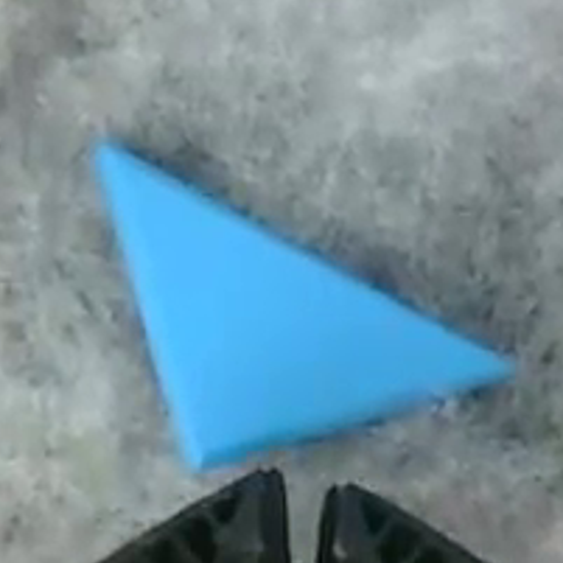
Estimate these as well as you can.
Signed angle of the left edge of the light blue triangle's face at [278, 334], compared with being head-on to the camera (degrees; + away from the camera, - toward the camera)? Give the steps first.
Normal (right, down, forward): [0.05, -0.12, -0.99]
Result: -3
